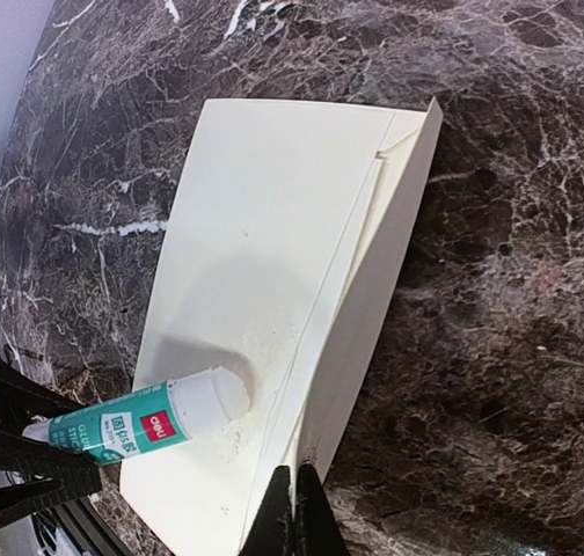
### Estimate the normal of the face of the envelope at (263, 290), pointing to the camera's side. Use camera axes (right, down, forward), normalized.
x=-0.58, y=-0.08, z=-0.81

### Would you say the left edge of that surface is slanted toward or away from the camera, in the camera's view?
Away.

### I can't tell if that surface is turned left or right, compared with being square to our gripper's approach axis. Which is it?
Left.

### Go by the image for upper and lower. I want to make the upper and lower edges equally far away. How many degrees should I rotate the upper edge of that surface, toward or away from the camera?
Turn it 4 degrees toward the camera.

